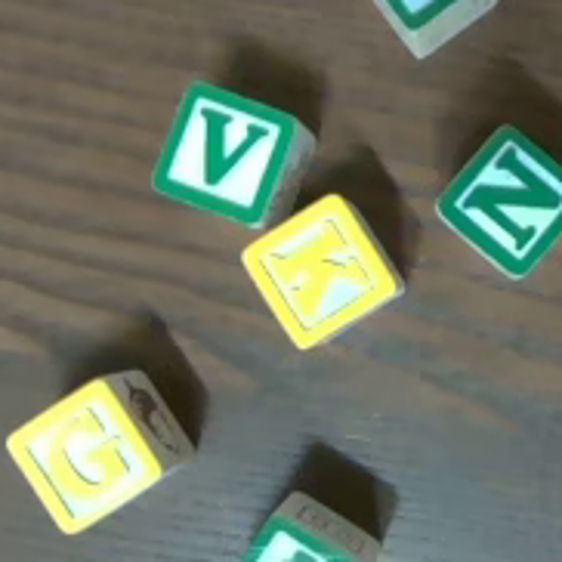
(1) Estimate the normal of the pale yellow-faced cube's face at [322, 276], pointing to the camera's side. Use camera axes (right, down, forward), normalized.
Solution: (-0.20, 0.00, -0.98)
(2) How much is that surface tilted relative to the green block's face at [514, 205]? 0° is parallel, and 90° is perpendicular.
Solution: 1°
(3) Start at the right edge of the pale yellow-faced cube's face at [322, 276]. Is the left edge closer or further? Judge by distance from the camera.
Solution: further
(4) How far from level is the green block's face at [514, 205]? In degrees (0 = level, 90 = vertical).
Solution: 1°
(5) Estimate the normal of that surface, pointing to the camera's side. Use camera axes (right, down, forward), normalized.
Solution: (-0.20, -0.02, -0.98)
